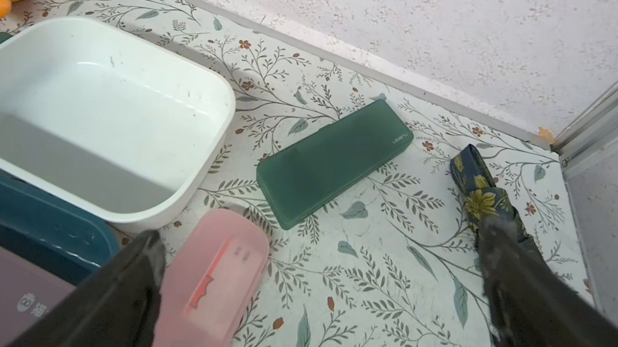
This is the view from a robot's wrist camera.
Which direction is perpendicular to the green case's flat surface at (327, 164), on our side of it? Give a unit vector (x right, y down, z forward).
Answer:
[0.17, -0.39, -0.90]
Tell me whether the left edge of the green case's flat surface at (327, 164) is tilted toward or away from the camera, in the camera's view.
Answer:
Toward.
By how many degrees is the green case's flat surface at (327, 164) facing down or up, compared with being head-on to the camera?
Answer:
25 degrees up.
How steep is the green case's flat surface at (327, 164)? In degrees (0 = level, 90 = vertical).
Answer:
4 degrees.
